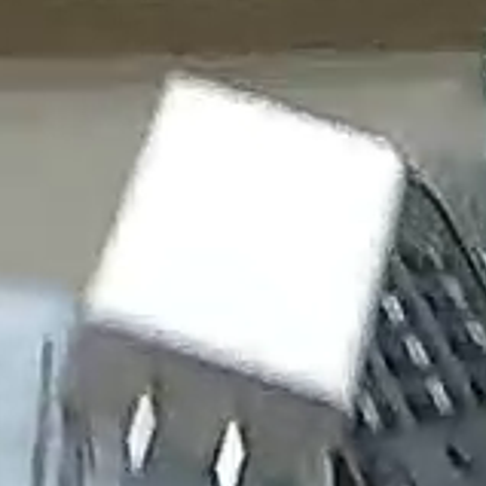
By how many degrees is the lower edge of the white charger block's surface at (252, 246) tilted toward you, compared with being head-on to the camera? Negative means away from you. 41
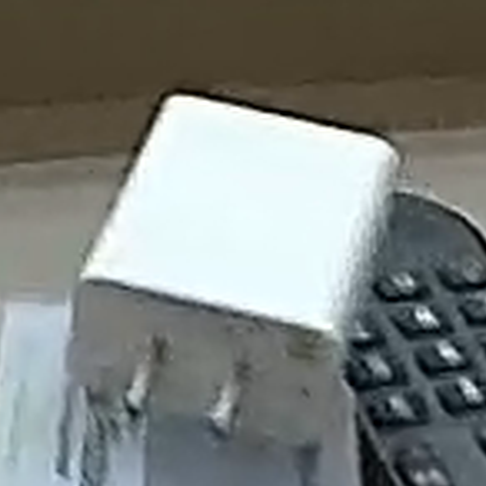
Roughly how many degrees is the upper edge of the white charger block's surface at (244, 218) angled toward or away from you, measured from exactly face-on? 52° away from me.
